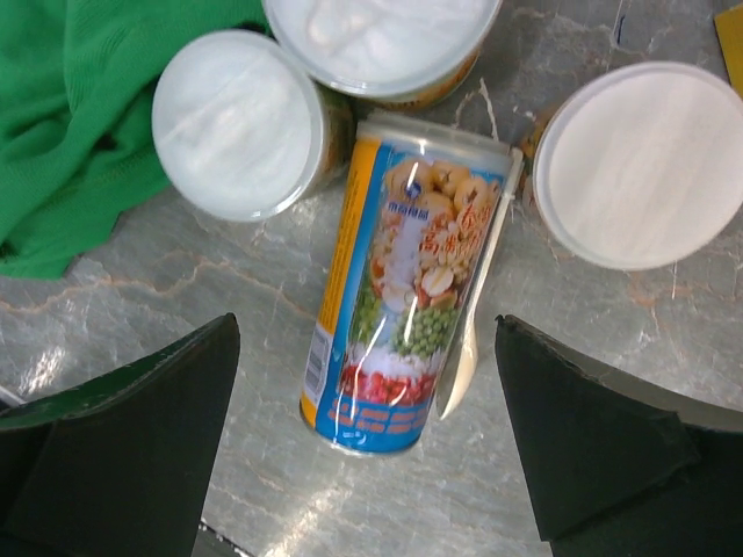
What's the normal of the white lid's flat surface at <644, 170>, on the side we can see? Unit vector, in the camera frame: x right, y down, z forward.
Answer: x=-0.17, y=0.27, z=-0.95
